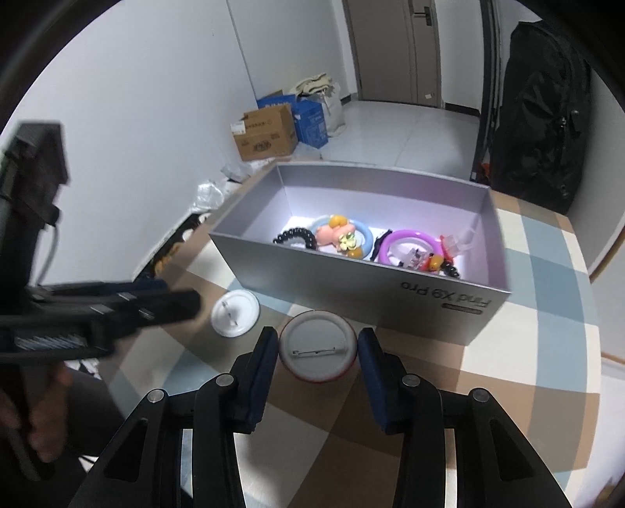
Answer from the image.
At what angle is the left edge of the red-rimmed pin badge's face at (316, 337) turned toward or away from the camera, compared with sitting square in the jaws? Away by 3 deg
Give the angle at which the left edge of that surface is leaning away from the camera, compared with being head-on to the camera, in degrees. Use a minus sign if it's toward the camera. 4
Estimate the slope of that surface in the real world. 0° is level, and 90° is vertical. 7 deg
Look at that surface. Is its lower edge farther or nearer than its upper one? Nearer
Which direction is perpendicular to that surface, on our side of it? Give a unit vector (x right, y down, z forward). x=-0.07, y=-0.66, z=-0.75
